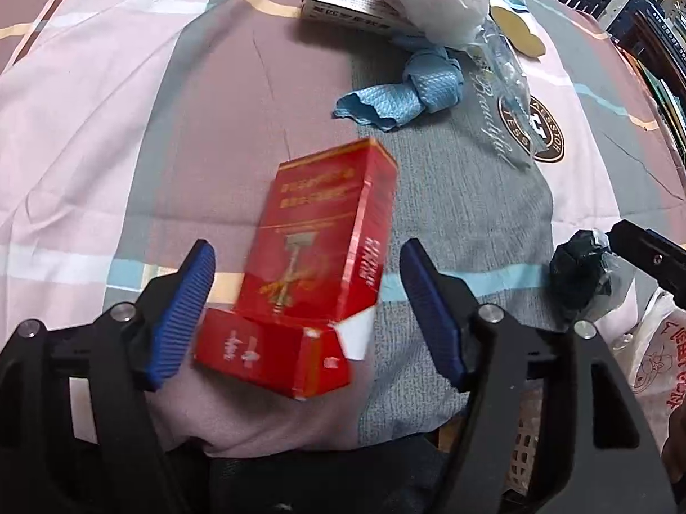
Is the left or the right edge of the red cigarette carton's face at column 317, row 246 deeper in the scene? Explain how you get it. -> Normal (right, down, forward): x=-0.55, y=-0.35, z=-0.75
Result: Left
